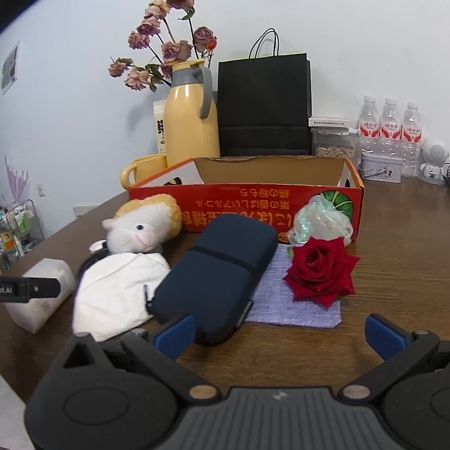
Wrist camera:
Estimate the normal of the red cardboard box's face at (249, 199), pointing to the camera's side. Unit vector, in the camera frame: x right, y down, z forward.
x=-0.32, y=0.44, z=-0.84
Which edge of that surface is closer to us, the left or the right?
Right.
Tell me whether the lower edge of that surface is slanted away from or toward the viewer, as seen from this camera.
Away.
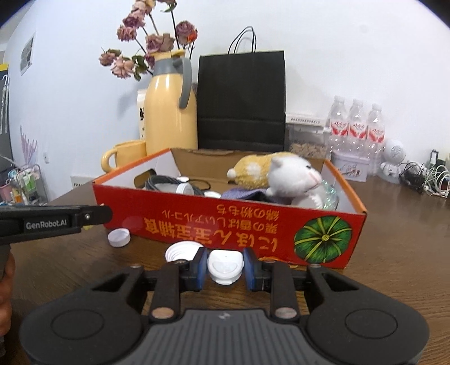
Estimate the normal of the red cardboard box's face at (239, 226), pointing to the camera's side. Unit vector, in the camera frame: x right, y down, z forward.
x=-0.25, y=0.37, z=-0.89
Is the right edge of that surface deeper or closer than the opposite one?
Closer.
